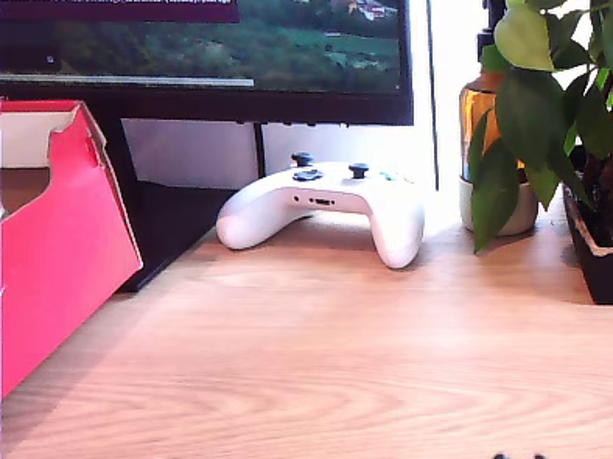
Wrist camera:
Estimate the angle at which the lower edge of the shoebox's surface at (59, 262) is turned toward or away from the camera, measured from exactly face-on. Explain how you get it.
Normal (right, down, forward): x=0.95, y=0.03, z=-0.30
Result: 3° away from the camera

